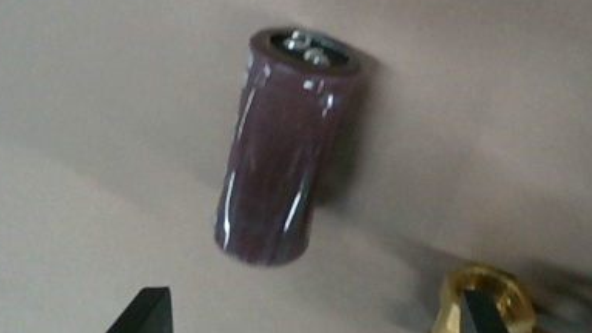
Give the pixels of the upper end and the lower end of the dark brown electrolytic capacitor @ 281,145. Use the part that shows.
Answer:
306,30 and 255,264
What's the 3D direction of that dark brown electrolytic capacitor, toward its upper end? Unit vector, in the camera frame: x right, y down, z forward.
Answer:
(0.20, -0.87, -0.45)
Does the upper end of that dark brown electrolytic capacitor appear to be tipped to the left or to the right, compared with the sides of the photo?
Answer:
to the right
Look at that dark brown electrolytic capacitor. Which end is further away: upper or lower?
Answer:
the lower end
